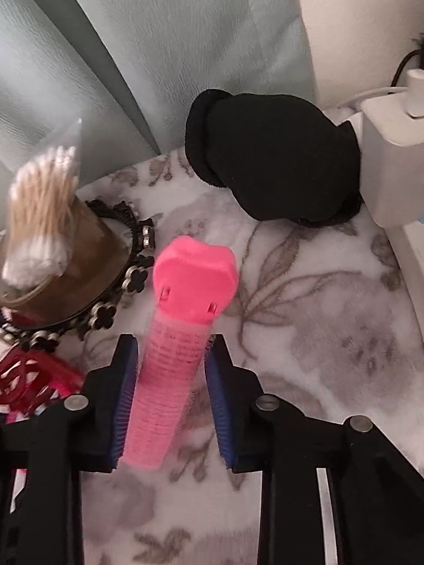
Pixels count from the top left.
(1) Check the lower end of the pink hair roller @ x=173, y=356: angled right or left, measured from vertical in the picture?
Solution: left
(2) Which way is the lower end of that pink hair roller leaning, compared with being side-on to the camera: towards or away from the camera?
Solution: away from the camera
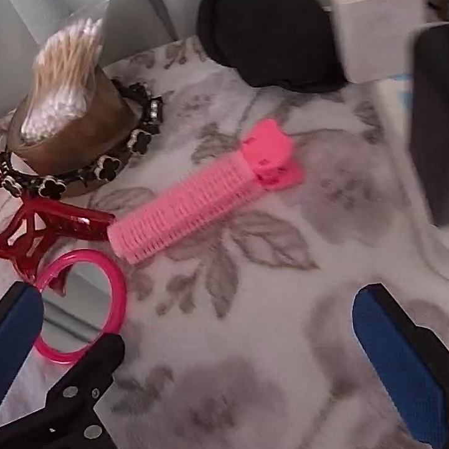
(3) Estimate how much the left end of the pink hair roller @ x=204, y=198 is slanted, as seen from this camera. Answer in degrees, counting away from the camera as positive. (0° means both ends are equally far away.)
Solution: 5
